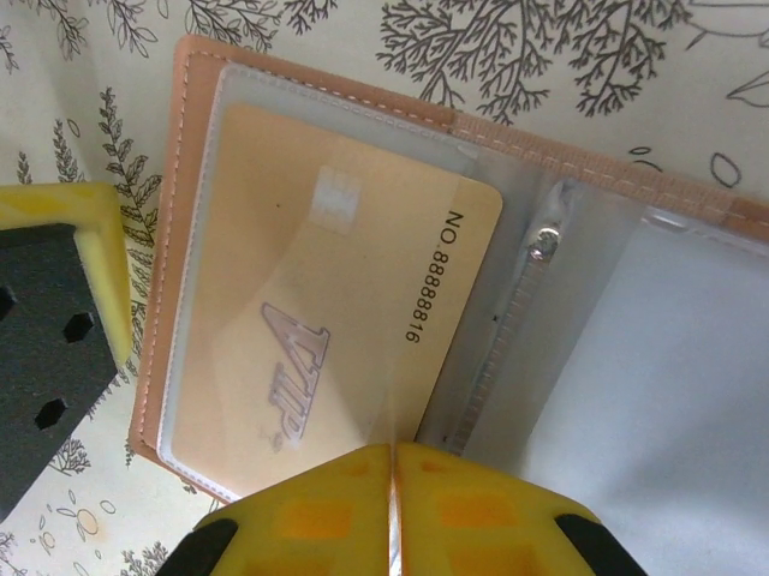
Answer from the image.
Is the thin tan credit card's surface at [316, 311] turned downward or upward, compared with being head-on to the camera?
Down.
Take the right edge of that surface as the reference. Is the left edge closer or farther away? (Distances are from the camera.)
Farther away.
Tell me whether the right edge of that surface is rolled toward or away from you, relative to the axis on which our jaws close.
Toward.
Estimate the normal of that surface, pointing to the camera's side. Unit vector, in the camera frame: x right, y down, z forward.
(-0.35, 0.21, -0.91)
